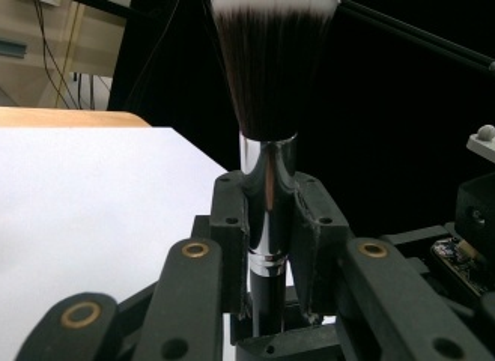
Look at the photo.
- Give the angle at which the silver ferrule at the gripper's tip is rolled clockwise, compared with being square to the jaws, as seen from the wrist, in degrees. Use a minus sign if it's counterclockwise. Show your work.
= Ends: lower (270, 276); upper (265, 133)
Axis, upper to lower (right, down, forward): (0.06, 0.91, 0.41)
Fingers: (-0.04, -0.30, 0.95)
Result: -4
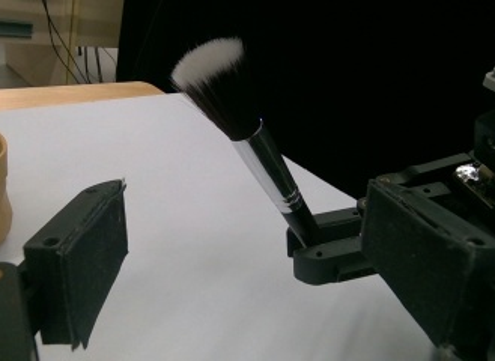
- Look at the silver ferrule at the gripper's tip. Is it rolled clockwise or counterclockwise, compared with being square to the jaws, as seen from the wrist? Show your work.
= Ends: lower (295, 210); upper (248, 132)
Axis, upper to lower (right, down, forward): (0.43, 0.62, 0.66)
Fingers: (-0.11, -0.30, 0.95)
Result: Counterclockwise
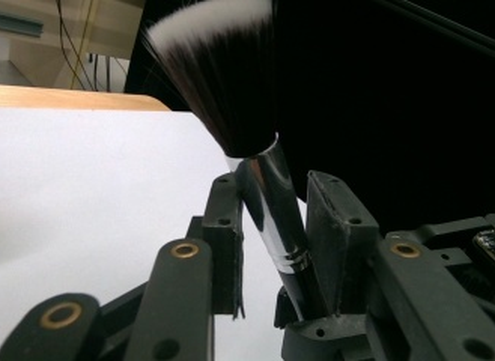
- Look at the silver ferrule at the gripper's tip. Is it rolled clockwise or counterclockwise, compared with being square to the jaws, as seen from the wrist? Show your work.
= Ends: lower (298, 271); upper (251, 148)
Axis, upper to lower (right, down, forward): (0.30, 0.70, 0.65)
Fingers: (-0.01, -0.30, 0.95)
Result: Counterclockwise
